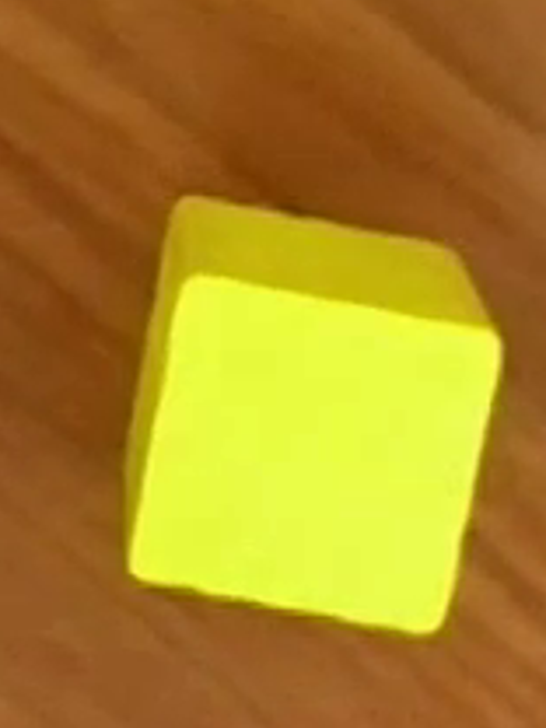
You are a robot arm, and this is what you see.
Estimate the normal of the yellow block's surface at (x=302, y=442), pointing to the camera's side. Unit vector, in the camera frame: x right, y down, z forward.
x=0.04, y=0.27, z=-0.96

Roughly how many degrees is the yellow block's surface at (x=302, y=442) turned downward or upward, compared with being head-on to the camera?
18 degrees downward.

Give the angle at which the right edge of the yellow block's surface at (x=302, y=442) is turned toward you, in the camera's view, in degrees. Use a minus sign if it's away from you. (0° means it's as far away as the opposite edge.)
-3

